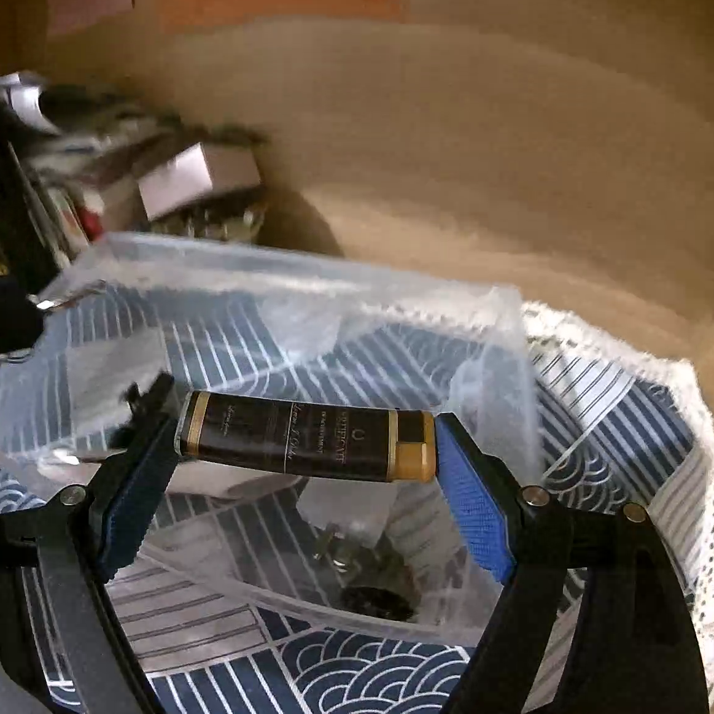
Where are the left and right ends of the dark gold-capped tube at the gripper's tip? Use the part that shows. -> column 176, row 422 and column 438, row 450
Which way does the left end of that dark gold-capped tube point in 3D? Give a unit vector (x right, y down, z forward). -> (-0.99, -0.09, -0.09)
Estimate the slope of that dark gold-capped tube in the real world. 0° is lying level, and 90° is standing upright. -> 3 deg
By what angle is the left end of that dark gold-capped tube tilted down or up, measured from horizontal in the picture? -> up by 6 deg
